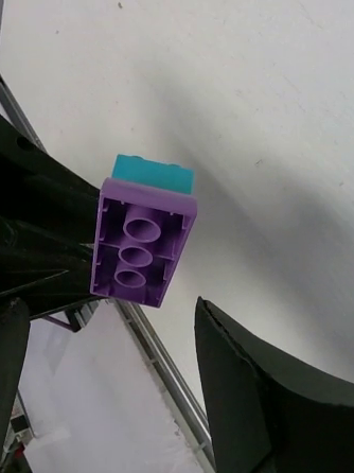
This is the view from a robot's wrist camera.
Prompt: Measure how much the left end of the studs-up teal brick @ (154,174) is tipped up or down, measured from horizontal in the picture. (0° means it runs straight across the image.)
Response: up by 13 degrees

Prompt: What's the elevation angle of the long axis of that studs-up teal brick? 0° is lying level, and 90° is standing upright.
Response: 49 degrees

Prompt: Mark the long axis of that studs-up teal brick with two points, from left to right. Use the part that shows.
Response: (114,165) and (193,183)

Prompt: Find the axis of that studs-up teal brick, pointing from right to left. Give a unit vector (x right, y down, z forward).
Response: (-0.97, -0.22, -0.12)

